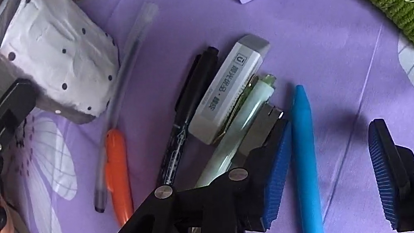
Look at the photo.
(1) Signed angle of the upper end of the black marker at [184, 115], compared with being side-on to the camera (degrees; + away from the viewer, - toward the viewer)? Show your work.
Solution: Ends: upper [211, 46]; lower [164, 187]
Axis, lower to upper (right, down, forward): [0.35, -0.94, 0.00]
Result: -2
